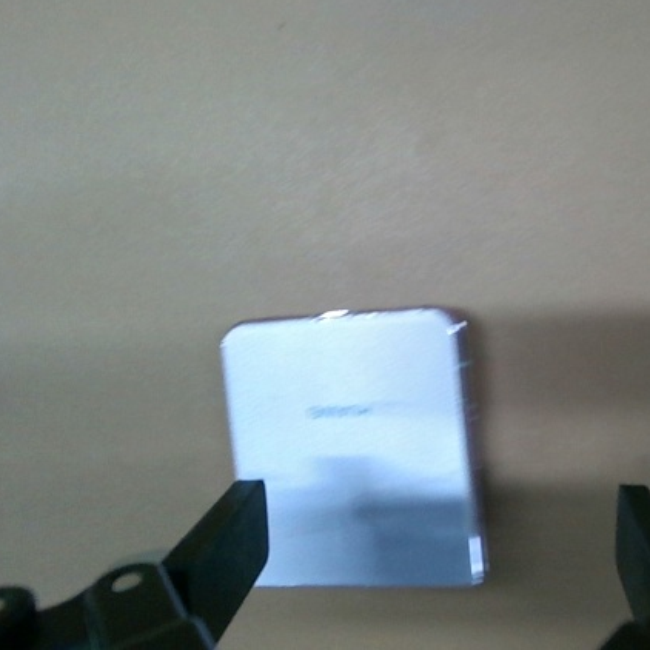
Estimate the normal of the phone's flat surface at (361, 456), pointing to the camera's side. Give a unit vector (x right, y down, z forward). [-0.35, 0.11, -0.93]
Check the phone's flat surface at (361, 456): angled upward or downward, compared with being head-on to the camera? down
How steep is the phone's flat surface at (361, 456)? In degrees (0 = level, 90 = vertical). 0°
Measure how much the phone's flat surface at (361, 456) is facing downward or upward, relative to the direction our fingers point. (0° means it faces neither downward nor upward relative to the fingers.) up by 4°
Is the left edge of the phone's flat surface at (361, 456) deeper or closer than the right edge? deeper
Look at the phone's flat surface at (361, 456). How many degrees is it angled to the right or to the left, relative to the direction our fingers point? left by 6°
